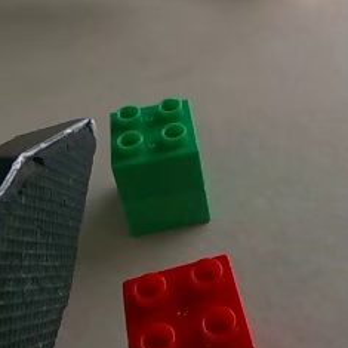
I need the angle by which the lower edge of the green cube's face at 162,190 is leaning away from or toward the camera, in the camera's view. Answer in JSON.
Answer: {"direction": "away", "degrees": 42}
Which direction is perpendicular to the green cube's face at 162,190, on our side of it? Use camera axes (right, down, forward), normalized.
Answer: (0.08, 0.65, -0.76)
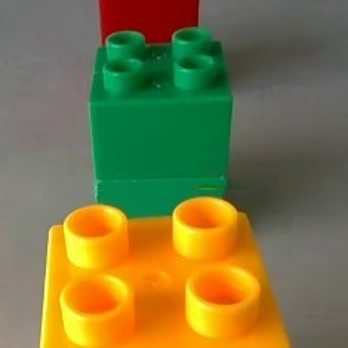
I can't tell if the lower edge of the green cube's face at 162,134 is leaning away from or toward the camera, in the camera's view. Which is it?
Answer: away
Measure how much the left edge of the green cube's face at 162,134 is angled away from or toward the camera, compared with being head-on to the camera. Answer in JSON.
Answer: {"direction": "toward", "degrees": 5}
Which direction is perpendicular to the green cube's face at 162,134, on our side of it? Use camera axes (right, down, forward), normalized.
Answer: (0.09, 0.54, -0.84)
